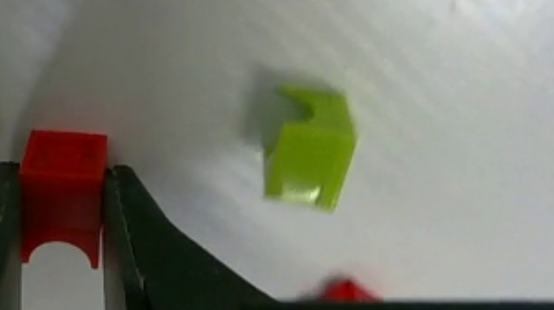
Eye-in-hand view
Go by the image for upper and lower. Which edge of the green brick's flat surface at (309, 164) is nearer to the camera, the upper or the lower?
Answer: Upper.
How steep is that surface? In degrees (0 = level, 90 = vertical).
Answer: 9°.
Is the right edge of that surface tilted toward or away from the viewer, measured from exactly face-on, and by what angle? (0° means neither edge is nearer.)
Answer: Away by 6°.
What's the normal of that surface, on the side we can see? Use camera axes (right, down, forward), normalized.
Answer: (0.06, 0.39, -0.92)
